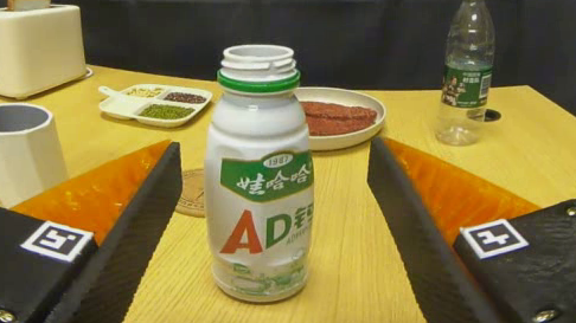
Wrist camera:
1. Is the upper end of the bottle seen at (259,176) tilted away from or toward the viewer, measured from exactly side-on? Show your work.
Ends: upper (264,45); lower (255,303)
Axis, lower to upper (right, down, forward): [0.05, -0.91, -0.41]
Result: toward the viewer
